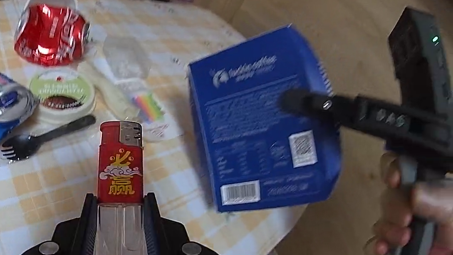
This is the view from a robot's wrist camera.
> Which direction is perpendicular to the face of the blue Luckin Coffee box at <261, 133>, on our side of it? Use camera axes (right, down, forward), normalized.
(-0.36, 0.04, -0.93)
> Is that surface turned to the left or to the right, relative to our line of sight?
To the left.
